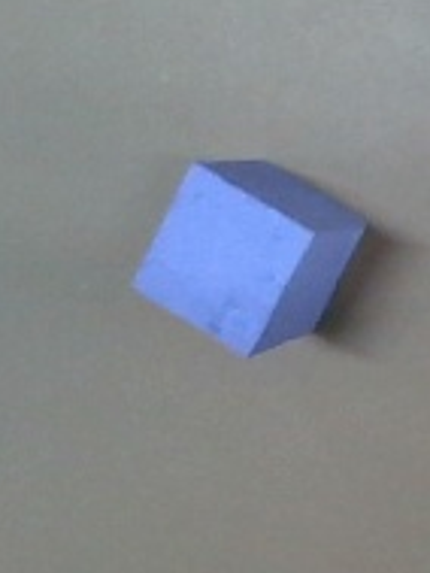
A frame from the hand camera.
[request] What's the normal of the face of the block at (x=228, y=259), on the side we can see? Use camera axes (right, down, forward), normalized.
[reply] [-0.48, 0.12, -0.87]
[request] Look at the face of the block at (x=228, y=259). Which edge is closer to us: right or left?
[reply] the right edge
